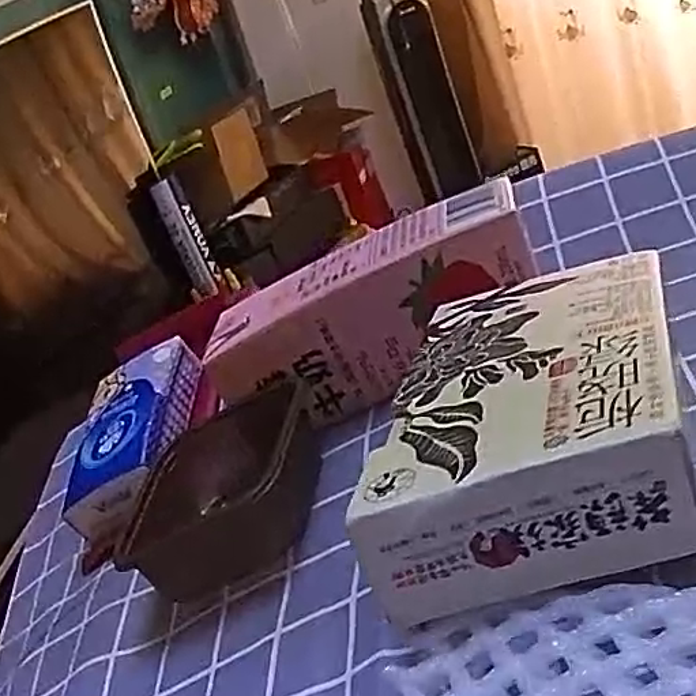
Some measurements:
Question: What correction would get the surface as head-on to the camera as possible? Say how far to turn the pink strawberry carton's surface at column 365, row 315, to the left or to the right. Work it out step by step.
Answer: Normal (right, down, forward): x=-0.12, y=0.38, z=-0.92
Result: Turn it 7° right

